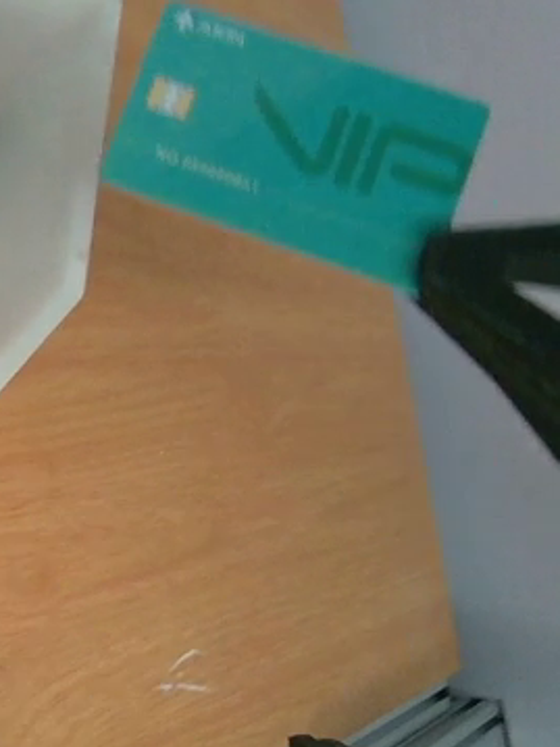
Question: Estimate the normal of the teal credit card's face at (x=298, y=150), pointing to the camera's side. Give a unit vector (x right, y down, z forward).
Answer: [0.35, -0.25, -0.90]

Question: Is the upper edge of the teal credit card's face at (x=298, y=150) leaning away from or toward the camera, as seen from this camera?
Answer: Away from the camera.

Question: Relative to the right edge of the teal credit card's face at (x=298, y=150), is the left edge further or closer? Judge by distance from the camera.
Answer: Closer.

